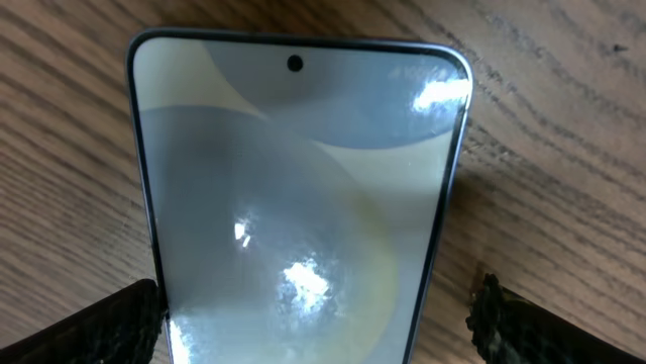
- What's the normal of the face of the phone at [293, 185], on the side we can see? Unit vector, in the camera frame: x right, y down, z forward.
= (-0.02, 0.33, -0.94)
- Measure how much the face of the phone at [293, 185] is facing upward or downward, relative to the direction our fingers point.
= up by 7 degrees
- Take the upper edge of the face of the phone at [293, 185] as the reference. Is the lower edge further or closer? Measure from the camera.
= further
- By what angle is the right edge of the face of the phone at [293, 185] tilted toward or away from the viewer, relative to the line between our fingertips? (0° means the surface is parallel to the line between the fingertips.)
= toward by 1 degree
